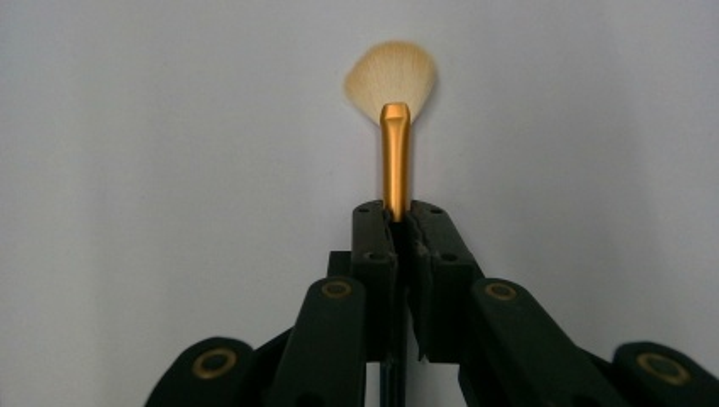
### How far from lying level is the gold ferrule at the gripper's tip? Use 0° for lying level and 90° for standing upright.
10 degrees

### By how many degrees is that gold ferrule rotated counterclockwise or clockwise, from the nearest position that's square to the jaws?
1 degree CCW

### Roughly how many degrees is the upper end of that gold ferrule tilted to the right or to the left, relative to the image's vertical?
0 degrees

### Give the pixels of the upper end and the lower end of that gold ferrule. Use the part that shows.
[395, 104] and [395, 221]

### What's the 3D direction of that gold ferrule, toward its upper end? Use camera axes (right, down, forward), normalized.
(0.00, -1.00, -0.07)

